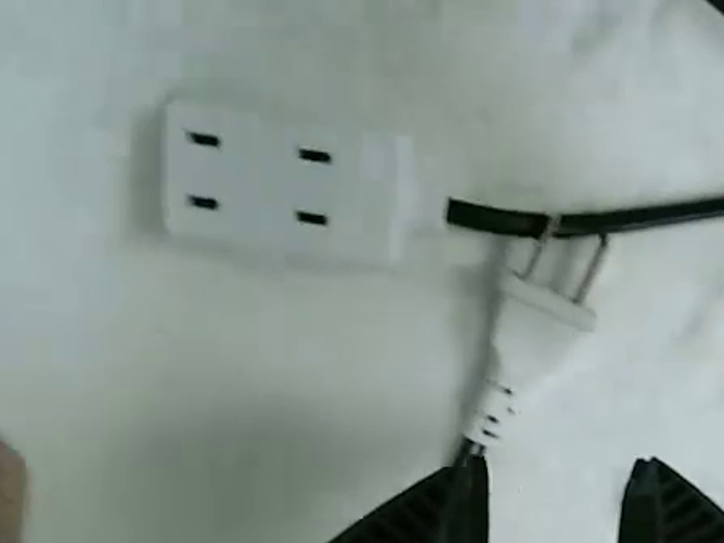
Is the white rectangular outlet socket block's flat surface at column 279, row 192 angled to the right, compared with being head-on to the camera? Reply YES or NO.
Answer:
NO
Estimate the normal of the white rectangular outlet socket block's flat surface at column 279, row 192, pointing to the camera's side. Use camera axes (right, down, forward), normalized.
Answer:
[-0.21, 0.00, -0.98]
